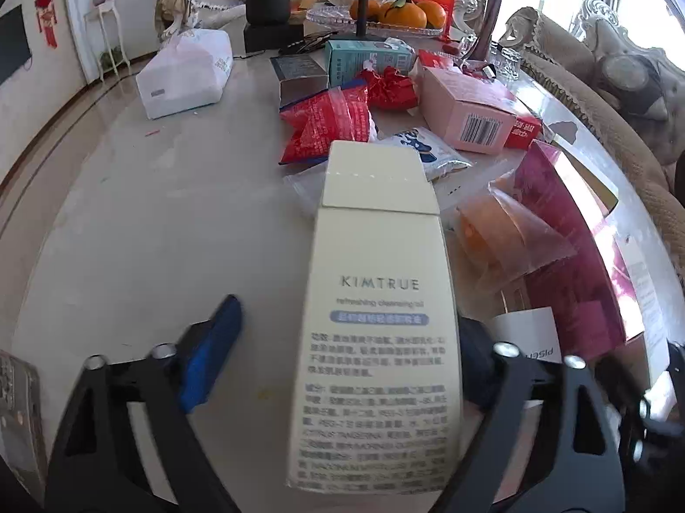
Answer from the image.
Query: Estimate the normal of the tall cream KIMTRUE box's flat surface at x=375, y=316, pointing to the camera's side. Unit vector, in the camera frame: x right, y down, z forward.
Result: (0.05, -0.54, -0.84)
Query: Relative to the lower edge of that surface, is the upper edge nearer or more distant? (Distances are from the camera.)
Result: More distant
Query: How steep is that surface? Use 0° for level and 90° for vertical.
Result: 2 degrees
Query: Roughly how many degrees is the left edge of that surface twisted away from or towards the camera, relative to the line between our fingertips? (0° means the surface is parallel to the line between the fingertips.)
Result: 1 degree towards the camera
